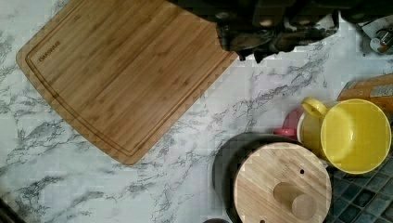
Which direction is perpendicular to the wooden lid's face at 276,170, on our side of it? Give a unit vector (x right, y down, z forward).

[0.09, -0.05, -0.99]

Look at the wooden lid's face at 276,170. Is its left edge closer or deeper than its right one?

Closer

